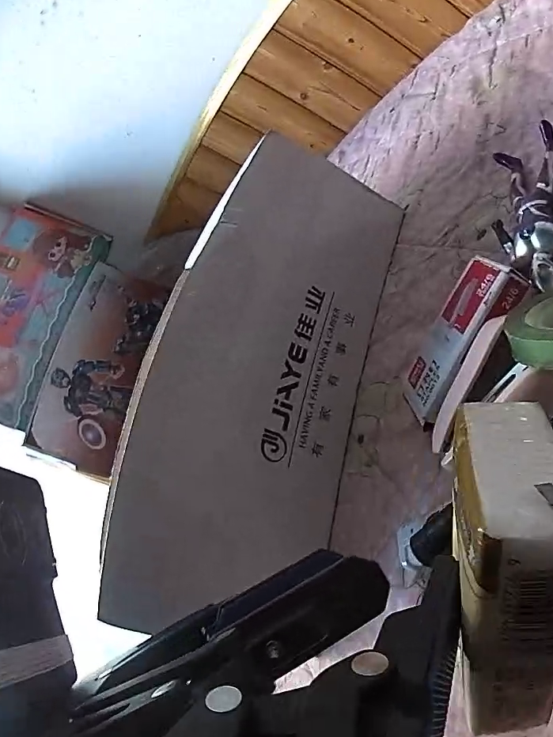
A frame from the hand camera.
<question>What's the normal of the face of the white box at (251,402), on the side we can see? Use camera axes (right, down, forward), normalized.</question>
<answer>x=0.40, y=-0.25, z=-0.88</answer>
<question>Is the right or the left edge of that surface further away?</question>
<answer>right</answer>
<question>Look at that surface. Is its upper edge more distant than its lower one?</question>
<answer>yep</answer>
